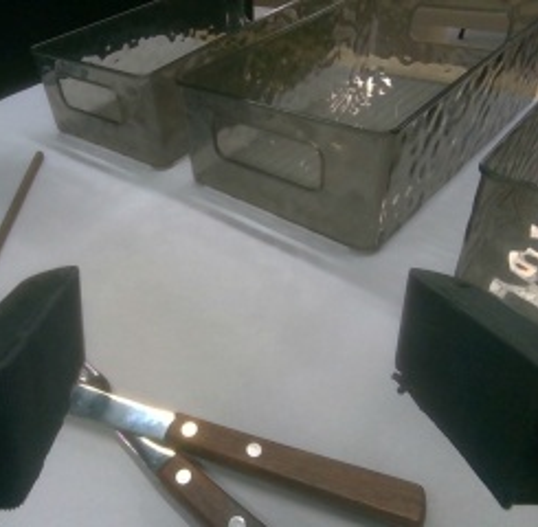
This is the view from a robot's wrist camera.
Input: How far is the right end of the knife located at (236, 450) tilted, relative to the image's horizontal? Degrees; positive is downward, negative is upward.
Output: 17
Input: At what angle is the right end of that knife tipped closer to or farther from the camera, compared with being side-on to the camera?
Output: Closer to the camera by 19°.
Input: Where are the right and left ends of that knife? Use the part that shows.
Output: (424, 507) and (70, 398)
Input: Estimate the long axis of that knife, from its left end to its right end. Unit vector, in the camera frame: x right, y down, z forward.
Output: (0.95, 0.12, -0.29)
